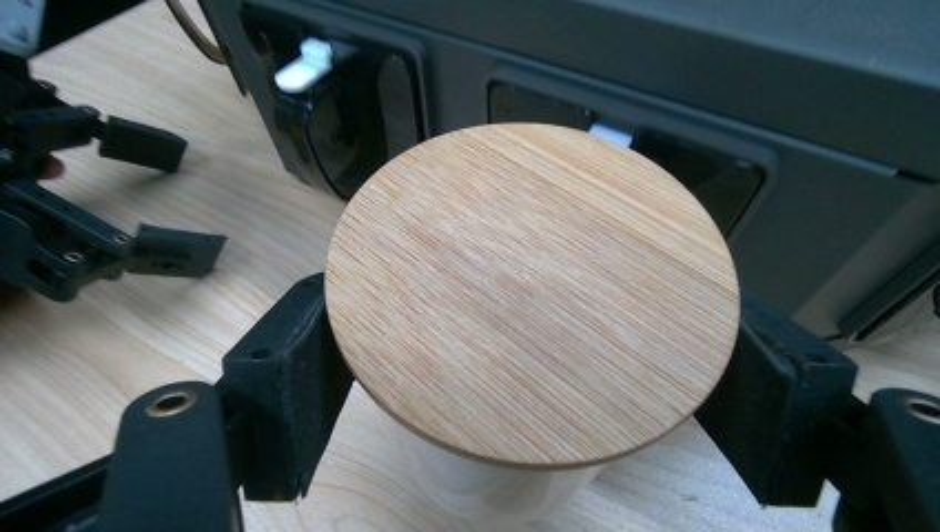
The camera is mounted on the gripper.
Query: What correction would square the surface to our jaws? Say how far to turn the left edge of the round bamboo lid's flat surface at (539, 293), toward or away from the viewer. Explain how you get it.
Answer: Normal (right, down, forward): [0.00, -0.53, -0.85]
Line between the fingertips: [1.00, 0.01, 0.01]
Result: turn it 1 degree toward the viewer
